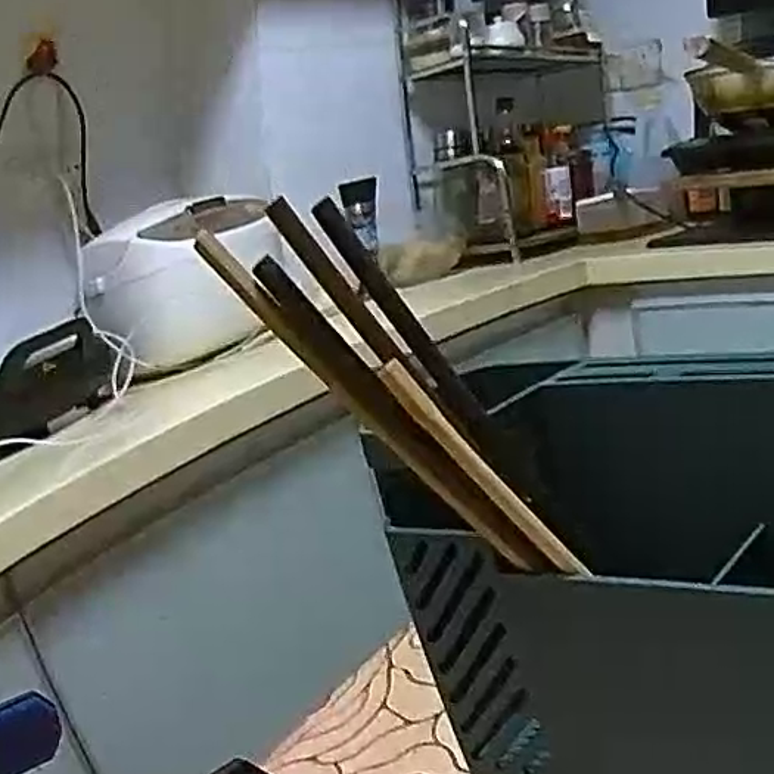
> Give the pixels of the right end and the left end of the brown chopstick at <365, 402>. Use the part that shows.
<542, 569> and <202, 229>
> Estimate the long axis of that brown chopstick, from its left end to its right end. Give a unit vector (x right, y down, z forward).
(0.73, 0.69, 0.01)
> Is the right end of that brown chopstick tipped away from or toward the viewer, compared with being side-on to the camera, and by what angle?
0°
